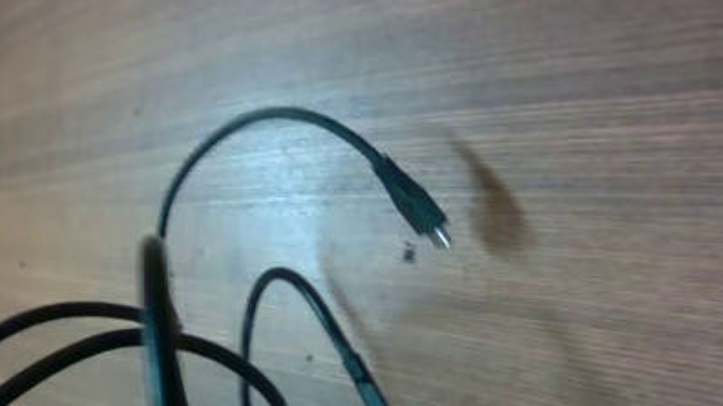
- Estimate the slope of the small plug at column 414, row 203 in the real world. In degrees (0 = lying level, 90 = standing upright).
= 0°
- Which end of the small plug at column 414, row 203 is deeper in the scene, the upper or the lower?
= Upper
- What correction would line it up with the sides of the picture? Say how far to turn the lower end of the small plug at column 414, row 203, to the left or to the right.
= Turn it 39° left
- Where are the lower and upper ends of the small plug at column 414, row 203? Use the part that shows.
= column 450, row 247 and column 379, row 160
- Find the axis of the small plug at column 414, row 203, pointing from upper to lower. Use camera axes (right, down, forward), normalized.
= (0.56, 0.73, -0.38)
